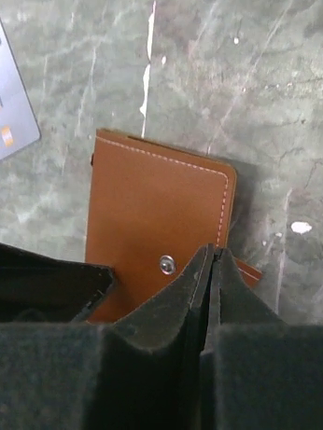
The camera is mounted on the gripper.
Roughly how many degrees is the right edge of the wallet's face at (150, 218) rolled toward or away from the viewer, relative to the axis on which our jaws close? 28° toward the viewer
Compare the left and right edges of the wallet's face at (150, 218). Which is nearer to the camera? the right edge
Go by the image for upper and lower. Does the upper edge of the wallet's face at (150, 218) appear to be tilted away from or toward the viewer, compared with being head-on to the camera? toward the viewer
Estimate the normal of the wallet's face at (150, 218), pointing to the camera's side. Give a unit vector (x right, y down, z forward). x=-0.61, y=0.22, z=-0.76
